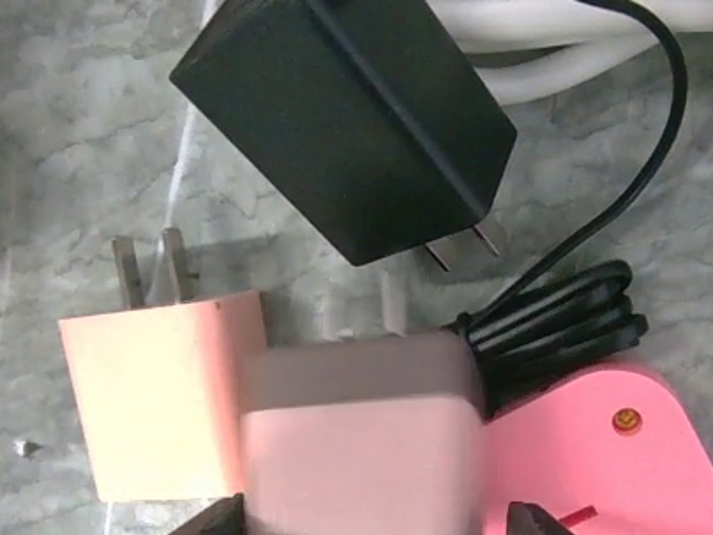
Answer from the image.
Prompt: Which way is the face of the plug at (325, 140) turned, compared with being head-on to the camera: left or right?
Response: left

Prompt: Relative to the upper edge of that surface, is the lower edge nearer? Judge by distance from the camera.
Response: no

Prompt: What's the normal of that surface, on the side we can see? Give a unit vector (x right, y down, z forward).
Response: [-0.34, 0.68, -0.65]

